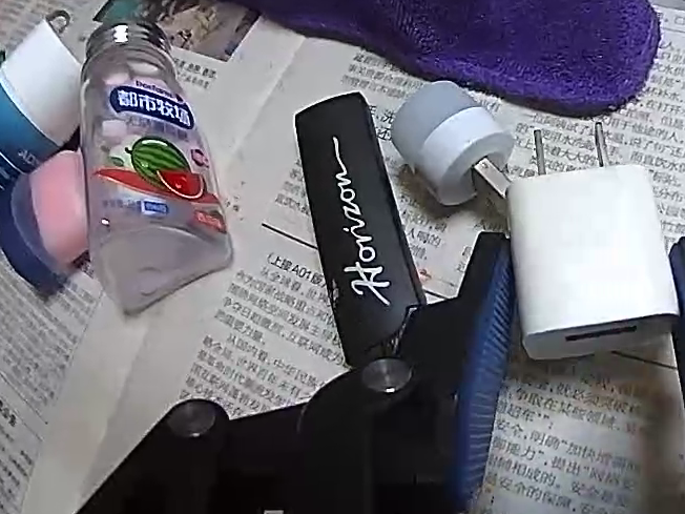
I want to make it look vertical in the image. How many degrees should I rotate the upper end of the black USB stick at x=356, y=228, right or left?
turn it 12 deg right

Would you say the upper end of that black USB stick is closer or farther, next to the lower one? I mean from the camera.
farther

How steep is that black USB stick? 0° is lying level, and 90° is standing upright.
1 deg

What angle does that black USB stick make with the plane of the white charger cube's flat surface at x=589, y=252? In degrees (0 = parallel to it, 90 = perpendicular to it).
4 deg

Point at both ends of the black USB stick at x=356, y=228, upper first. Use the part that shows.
x=332, y=95 and x=387, y=359

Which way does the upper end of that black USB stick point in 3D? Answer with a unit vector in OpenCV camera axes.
(-0.16, -0.88, 0.45)

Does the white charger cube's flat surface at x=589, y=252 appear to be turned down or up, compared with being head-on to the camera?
up

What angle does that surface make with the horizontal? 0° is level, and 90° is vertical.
4 deg

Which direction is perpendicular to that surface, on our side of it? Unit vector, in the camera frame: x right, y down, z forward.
(-0.33, -0.32, -0.89)

